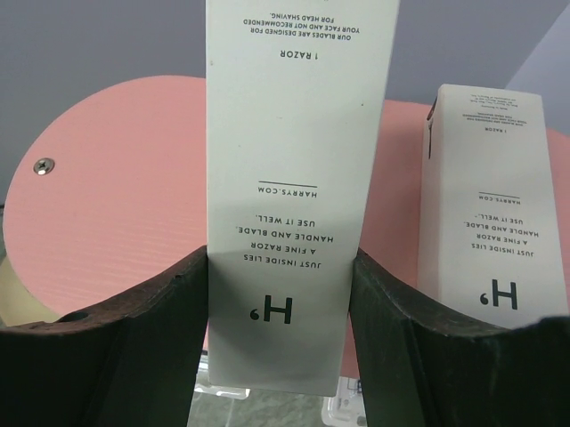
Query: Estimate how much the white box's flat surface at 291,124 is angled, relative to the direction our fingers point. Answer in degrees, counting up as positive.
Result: 30
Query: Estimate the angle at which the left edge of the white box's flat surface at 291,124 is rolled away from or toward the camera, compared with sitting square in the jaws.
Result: 3° away
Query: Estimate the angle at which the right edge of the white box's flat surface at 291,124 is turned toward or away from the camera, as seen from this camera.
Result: 4° toward
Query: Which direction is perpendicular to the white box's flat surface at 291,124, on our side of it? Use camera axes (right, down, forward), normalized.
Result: (-0.09, 0.35, -0.93)
